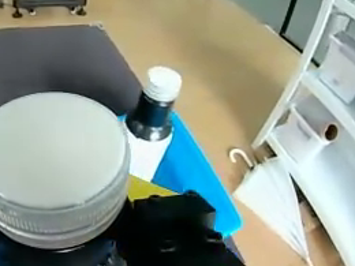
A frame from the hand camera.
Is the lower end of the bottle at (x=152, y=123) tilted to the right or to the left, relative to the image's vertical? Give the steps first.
Ends: lower (x=139, y=179); upper (x=162, y=66)
Result: Left.
